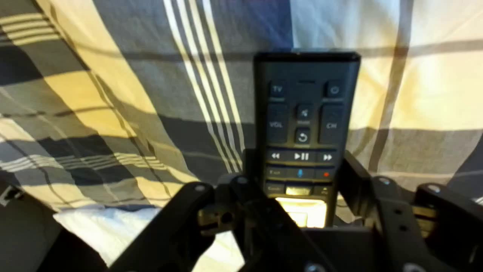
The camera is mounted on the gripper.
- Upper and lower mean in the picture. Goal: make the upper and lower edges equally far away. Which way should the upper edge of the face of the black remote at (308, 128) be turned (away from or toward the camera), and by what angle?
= Turn it 21° away from the camera.
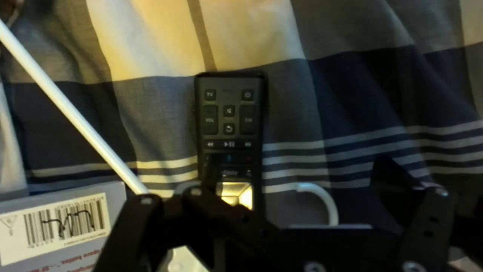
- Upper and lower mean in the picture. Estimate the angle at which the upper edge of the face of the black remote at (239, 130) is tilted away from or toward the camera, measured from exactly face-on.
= 1° away.
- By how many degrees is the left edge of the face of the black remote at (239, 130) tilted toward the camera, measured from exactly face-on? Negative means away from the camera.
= 0
